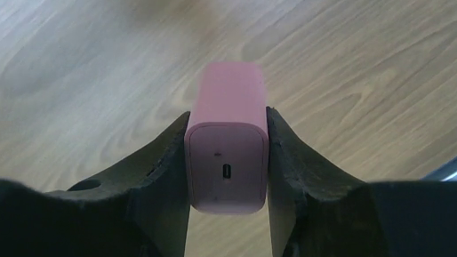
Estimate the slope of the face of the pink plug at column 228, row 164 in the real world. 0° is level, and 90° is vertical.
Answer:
13 degrees
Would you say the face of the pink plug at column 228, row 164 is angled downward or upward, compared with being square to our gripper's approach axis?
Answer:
up
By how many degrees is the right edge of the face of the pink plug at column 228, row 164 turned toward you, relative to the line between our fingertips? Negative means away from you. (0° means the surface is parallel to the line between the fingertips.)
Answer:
-1
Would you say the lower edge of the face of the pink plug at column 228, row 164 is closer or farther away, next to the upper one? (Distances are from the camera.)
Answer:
farther away
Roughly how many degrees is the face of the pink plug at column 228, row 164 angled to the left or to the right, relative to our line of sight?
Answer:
left by 1 degree
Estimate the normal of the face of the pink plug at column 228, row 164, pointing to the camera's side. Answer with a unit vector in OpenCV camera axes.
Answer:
[-0.02, 0.50, -0.87]
